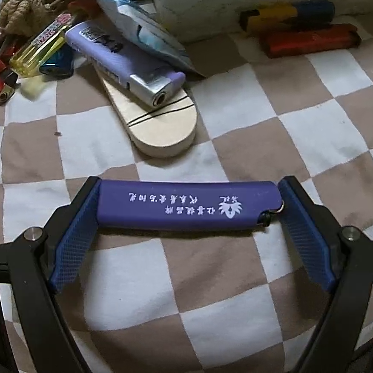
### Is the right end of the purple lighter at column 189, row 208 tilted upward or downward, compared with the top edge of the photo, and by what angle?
1 degree down

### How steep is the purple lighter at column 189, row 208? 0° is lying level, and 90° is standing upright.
0 degrees

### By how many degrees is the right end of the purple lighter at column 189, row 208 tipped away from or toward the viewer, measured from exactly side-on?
1 degree toward

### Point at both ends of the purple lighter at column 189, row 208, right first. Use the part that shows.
column 283, row 205 and column 94, row 202

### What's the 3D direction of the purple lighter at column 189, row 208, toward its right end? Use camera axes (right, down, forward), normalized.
(1.00, 0.02, -0.02)

